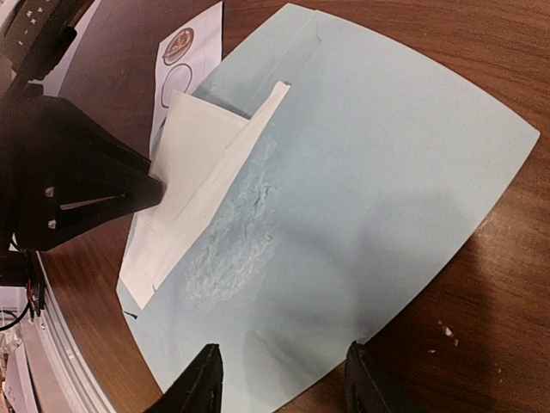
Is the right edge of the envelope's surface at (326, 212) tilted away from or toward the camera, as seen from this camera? Toward the camera
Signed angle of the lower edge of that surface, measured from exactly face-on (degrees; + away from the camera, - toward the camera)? -7
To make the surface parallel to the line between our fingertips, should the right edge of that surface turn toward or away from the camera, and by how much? Turn it 32° away from the camera
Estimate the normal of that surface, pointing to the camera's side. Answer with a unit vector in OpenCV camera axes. (-0.55, -0.13, -0.83)
